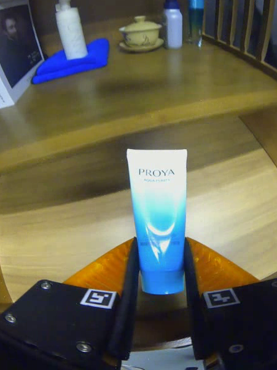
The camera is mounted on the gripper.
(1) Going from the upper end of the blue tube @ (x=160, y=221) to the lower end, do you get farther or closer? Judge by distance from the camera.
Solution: farther
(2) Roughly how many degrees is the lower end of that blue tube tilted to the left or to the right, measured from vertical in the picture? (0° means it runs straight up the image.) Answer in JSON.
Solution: {"direction": "right", "degrees": 4}
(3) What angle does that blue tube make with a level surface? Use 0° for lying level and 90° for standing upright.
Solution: 34 degrees
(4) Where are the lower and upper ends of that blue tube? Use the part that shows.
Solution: (x=165, y=294) and (x=156, y=147)
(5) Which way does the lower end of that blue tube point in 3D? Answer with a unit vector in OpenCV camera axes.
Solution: [0.06, 0.99, 0.13]
